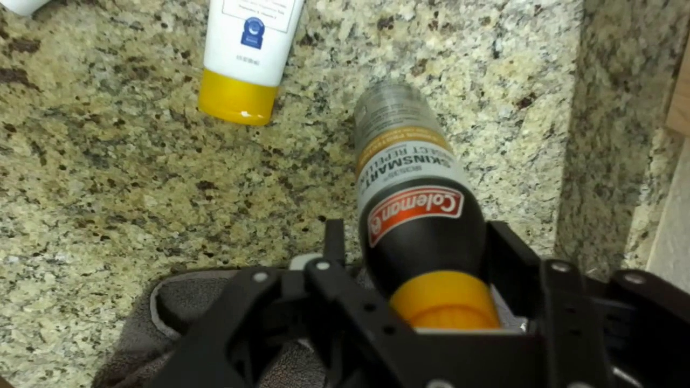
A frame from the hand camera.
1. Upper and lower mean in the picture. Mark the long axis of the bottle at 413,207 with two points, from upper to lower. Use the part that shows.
385,82 and 442,337
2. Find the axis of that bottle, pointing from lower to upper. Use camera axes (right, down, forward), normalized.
[-0.02, -0.66, 0.75]
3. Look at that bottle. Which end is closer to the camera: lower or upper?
the lower end
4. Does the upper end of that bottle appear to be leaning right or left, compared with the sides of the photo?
left
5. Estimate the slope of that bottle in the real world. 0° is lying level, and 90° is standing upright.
82°
